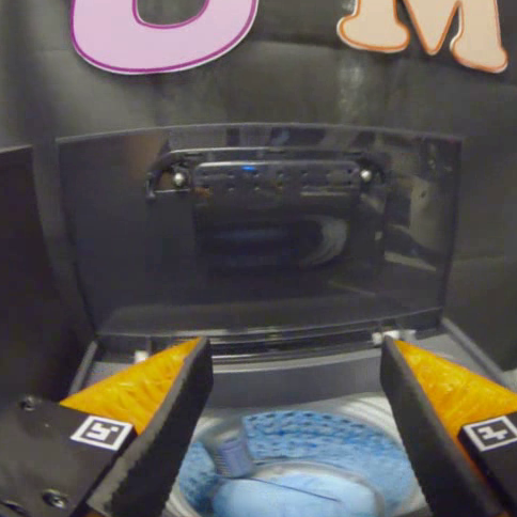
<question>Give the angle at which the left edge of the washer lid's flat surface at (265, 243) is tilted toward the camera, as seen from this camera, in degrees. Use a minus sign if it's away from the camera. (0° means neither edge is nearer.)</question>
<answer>6</answer>
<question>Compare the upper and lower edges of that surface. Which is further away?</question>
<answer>lower</answer>
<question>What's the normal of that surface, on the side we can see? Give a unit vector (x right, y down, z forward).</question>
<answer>[0.08, 0.42, -0.90]</answer>
